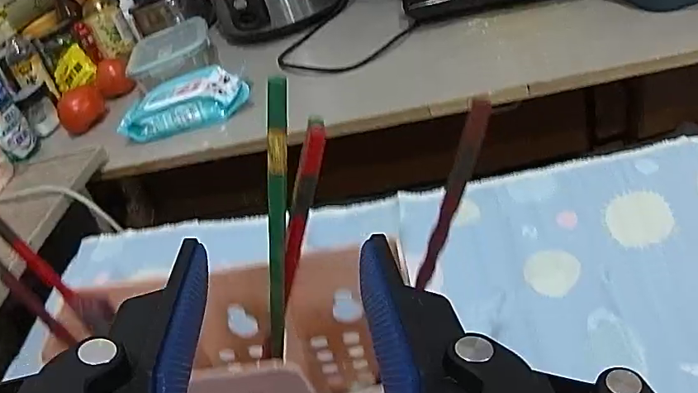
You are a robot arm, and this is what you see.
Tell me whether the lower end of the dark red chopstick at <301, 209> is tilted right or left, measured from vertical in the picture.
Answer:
left
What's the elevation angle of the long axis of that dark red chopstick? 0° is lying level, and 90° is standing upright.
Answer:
56 deg
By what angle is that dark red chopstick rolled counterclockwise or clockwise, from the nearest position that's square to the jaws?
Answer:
clockwise by 10 deg
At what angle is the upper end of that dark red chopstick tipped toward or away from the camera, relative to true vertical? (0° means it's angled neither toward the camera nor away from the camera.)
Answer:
away from the camera by 15 deg
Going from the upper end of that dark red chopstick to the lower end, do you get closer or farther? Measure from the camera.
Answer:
farther
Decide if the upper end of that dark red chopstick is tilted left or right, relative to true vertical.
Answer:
right
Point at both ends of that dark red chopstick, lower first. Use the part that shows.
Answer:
<282, 300> and <319, 118>
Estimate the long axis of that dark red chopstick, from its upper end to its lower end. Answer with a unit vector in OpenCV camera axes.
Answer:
x=-0.21, y=0.93, z=0.30
